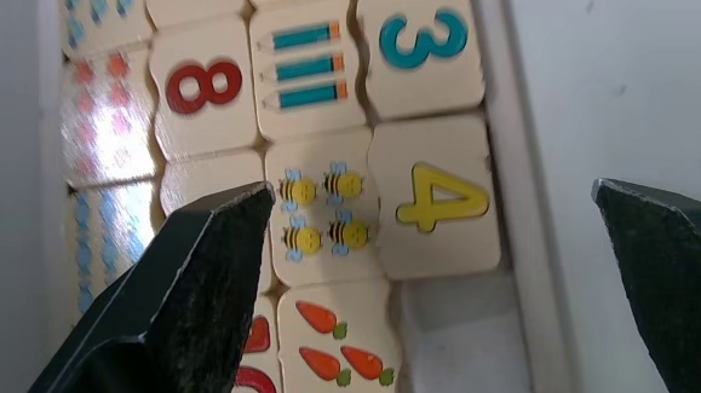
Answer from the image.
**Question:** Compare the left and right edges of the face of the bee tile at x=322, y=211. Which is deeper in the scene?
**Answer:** Left.

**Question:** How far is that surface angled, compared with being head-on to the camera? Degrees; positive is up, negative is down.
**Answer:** 2

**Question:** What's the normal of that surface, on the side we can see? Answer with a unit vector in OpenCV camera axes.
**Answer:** (-0.23, -0.06, -0.97)

